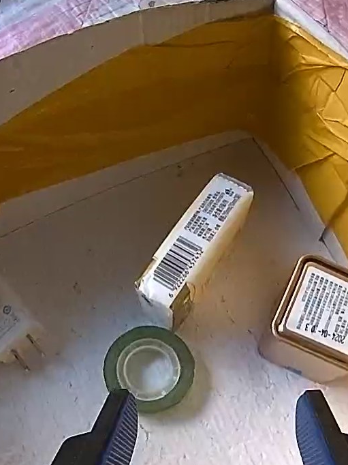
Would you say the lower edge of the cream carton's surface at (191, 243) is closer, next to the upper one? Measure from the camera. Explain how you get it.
Normal (right, down, forward): x=-0.08, y=-0.47, z=-0.88
Result: Yes
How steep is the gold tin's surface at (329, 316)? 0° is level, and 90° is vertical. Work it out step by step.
Normal (right, down, forward): x=-0.05, y=-0.44, z=-0.89
Up: x=-0.04, y=-0.44, z=-0.90
Result: 1°
